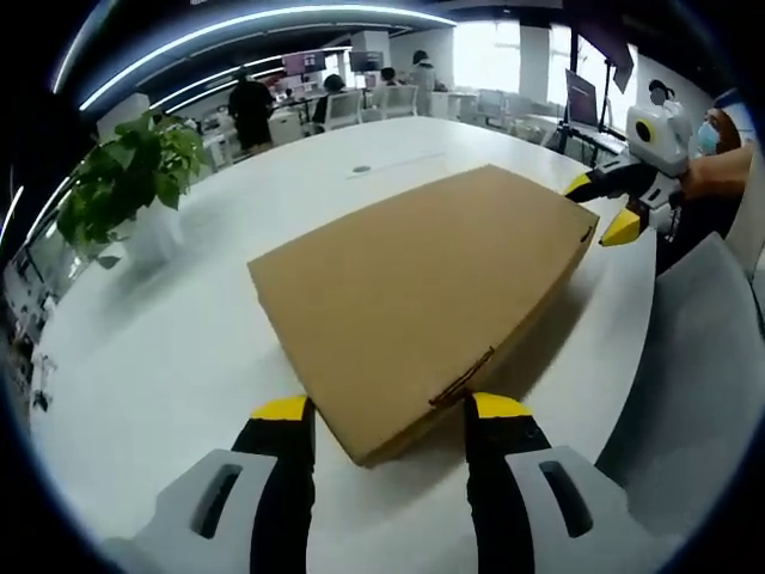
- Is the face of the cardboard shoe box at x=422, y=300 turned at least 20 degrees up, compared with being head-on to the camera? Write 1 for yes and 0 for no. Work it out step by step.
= Normal (right, down, forward): (-0.08, -0.68, -0.73)
Result: 1
